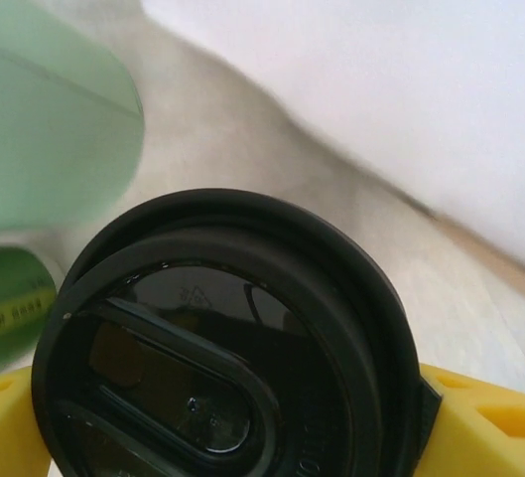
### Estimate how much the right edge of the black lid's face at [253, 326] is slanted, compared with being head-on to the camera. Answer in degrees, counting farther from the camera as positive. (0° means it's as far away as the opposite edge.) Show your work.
Normal (right, down, forward): x=-0.21, y=0.10, z=-0.97
Result: -15

